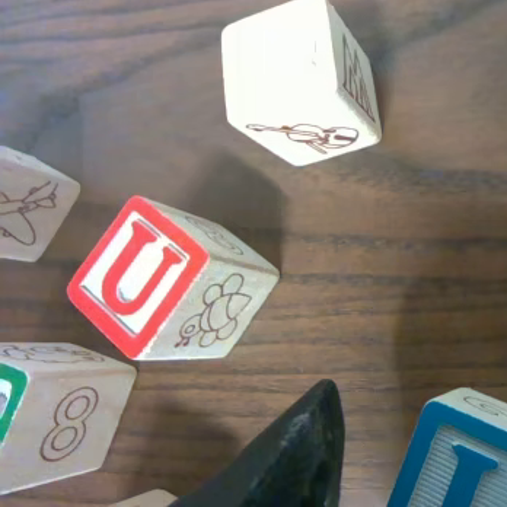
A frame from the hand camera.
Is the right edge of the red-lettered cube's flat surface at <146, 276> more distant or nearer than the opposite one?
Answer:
Nearer.
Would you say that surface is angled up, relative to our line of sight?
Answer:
Yes.
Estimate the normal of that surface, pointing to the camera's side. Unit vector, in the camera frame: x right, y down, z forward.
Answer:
[-0.56, -0.20, -0.80]
